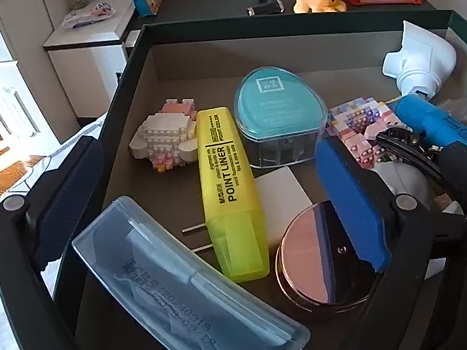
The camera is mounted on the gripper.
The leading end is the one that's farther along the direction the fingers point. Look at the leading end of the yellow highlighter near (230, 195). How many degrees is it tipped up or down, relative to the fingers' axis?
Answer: 15° up
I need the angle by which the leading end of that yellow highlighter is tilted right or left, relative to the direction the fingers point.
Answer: 6° left
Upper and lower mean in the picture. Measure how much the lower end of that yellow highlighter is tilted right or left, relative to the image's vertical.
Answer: 11° right
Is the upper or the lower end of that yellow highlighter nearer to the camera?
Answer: Lower
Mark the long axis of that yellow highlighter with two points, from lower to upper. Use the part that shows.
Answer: (247, 280) and (212, 108)
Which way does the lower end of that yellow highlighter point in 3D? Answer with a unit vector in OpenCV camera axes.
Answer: [0.17, 0.79, -0.58]
